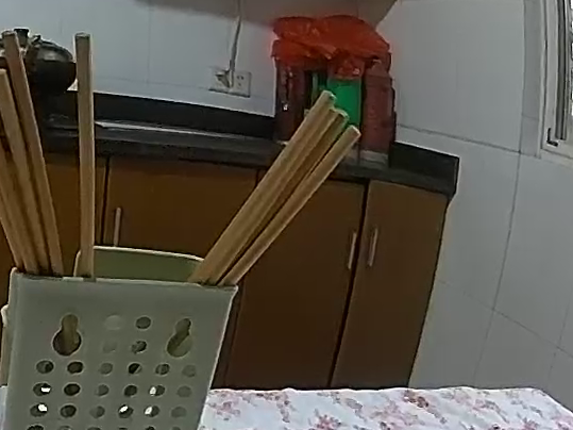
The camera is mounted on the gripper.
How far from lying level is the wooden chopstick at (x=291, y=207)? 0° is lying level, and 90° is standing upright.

59°

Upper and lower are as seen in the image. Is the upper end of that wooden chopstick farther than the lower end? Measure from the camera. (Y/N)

N

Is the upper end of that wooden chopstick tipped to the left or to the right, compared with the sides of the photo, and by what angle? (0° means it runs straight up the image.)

39° right

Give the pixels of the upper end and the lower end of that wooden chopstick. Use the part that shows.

(x=354, y=126) and (x=225, y=285)

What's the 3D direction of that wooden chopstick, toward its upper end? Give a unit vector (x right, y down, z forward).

(0.64, -0.73, -0.22)

